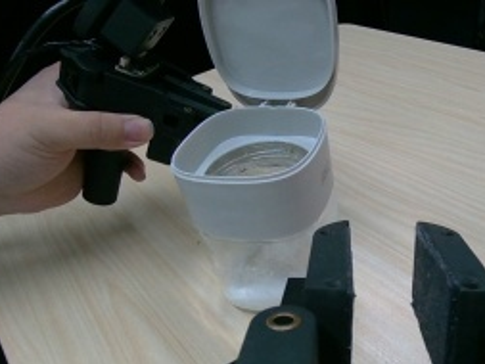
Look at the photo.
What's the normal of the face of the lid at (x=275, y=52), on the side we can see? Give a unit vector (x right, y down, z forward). (-0.43, 0.45, -0.78)
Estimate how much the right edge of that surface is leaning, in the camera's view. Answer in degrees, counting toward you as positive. 22
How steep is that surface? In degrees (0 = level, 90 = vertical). 81°
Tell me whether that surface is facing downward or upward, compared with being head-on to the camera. Down
